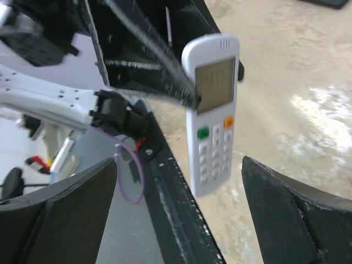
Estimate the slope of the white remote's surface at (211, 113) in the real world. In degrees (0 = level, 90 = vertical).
86°.
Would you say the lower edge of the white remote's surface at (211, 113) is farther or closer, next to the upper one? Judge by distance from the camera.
Farther.
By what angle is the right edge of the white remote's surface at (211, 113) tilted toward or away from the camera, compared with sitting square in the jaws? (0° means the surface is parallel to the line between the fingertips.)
29° away.
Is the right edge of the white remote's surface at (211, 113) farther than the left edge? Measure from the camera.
Yes.
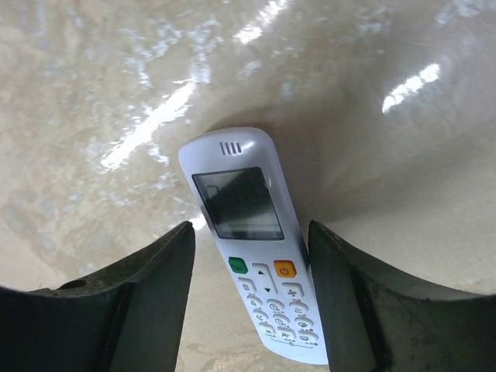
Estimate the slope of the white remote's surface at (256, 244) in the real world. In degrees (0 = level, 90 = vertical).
9°.
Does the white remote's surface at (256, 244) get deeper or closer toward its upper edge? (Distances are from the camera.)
Closer.
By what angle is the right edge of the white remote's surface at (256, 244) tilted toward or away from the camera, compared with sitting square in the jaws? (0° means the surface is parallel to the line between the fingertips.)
19° toward.
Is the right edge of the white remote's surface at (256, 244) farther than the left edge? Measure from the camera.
No.
